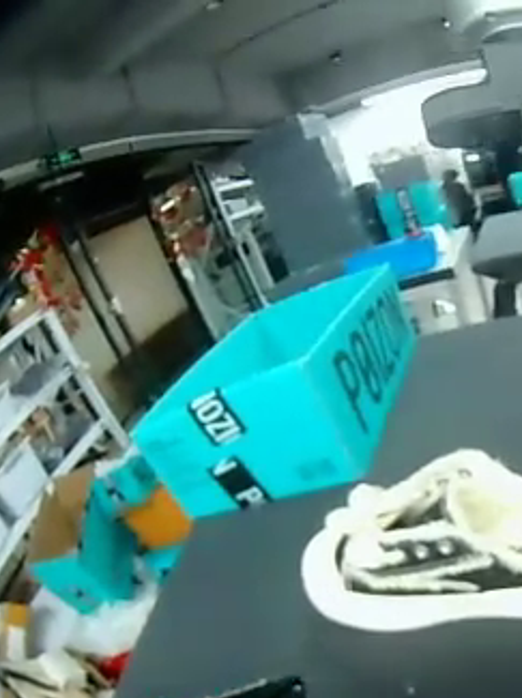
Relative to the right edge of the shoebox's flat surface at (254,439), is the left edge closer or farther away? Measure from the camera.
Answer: Farther away.
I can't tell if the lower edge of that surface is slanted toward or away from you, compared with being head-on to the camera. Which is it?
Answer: Away from me.
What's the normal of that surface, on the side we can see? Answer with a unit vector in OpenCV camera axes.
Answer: x=-0.39, y=0.40, z=-0.83
